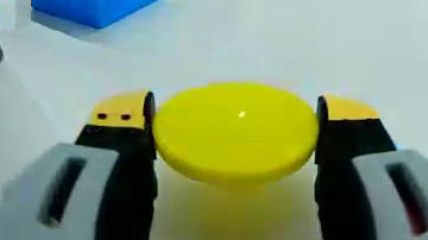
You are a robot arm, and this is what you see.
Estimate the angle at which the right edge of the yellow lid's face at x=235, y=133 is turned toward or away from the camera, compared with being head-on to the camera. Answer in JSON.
{"direction": "away", "degrees": 4}
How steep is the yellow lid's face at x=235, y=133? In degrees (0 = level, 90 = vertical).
5°
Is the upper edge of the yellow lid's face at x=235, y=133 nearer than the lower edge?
no
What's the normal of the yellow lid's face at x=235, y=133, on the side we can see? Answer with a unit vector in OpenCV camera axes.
(0.01, -0.73, -0.68)
